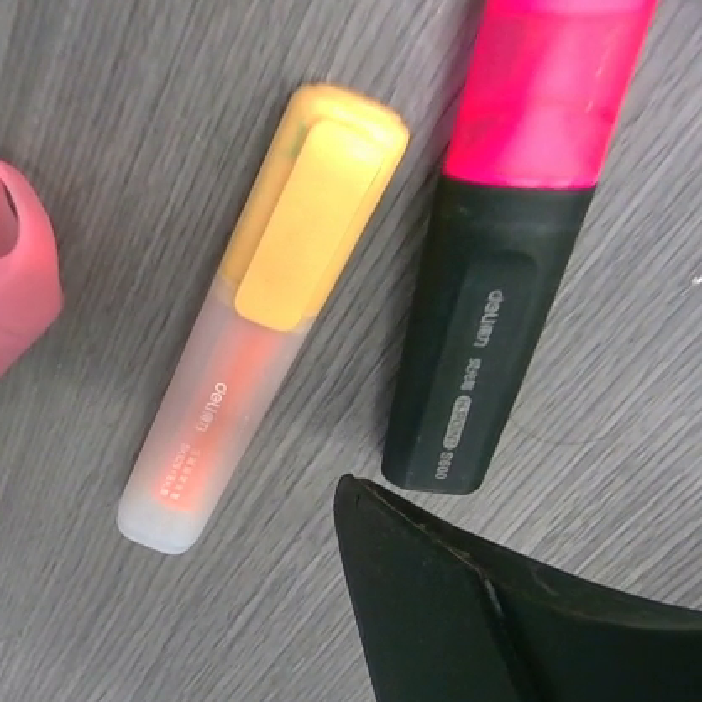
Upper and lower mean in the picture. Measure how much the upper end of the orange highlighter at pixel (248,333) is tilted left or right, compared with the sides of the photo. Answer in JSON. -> {"direction": "right", "degrees": 25}
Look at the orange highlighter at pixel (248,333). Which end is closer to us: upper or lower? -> the upper end
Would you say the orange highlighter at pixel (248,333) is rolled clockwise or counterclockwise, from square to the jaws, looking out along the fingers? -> clockwise
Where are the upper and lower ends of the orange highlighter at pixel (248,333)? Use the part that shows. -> (359,93) and (148,549)
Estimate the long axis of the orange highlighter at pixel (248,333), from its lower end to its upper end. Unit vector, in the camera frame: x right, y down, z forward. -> (0.45, -0.81, -0.38)
